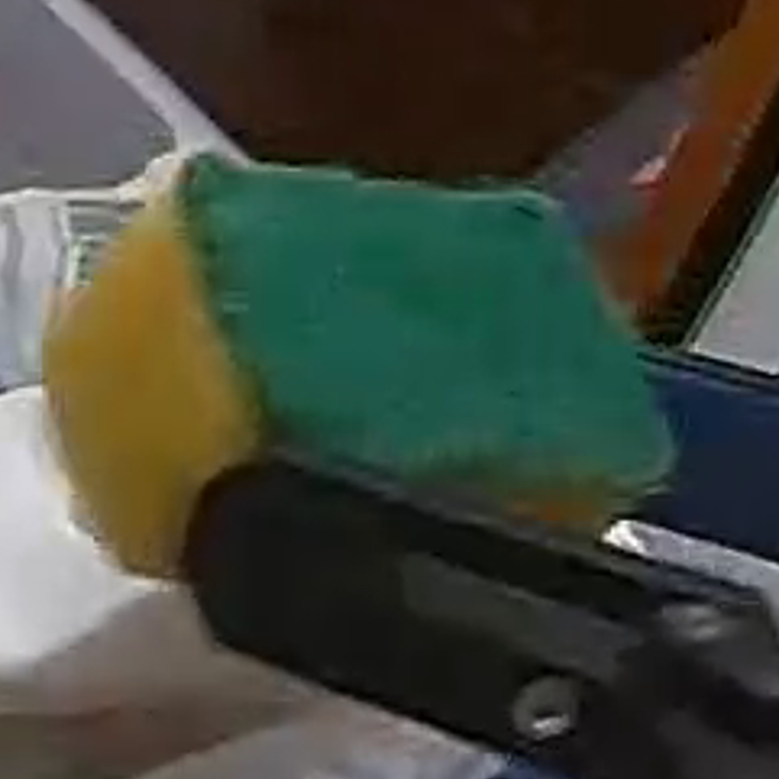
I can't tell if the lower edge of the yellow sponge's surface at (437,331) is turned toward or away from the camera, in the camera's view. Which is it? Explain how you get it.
Normal (right, down, forward): (0.61, -0.57, -0.55)
Result: Toward the camera.

